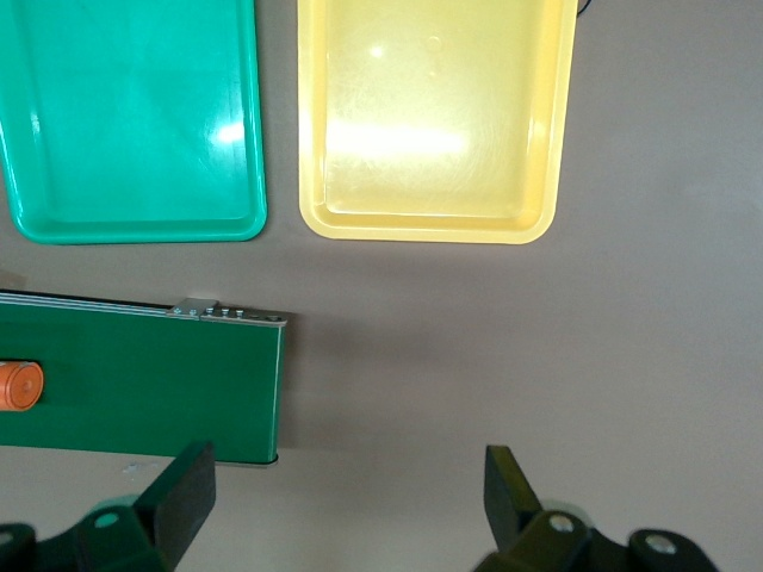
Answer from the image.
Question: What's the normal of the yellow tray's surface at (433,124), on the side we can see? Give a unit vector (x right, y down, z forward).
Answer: [0.04, 0.21, -0.98]

